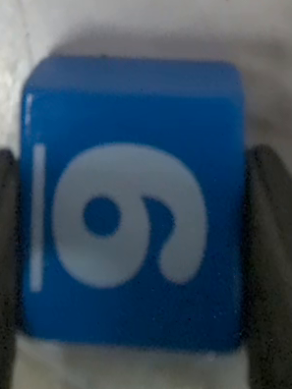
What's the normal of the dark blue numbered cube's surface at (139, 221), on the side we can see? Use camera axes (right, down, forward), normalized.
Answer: (-0.05, 0.37, -0.93)
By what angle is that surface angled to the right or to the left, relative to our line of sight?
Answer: 4 deg left
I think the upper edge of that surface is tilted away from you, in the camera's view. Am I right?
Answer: no
